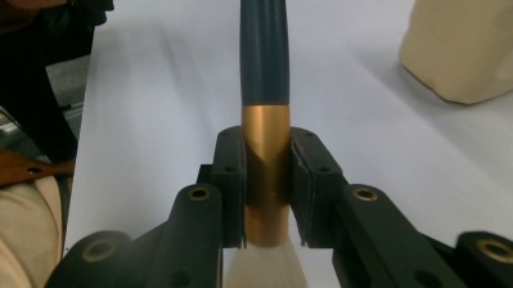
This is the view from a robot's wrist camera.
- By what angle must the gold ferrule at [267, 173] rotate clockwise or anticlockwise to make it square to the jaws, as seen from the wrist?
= turn it 2 degrees clockwise
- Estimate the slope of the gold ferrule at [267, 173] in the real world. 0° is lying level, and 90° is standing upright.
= 52 degrees
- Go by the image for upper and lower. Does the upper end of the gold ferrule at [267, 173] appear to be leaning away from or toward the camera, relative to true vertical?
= away
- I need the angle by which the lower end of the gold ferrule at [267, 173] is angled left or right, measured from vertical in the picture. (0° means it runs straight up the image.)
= 1 degree right
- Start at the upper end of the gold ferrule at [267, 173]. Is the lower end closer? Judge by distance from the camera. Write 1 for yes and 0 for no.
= 0
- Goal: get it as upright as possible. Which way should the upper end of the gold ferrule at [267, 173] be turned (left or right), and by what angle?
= turn it 7 degrees left
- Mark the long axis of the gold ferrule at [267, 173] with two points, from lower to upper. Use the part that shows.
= [268, 246] and [267, 105]
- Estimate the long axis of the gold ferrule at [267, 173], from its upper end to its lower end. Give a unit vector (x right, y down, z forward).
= (0.02, 0.97, 0.26)
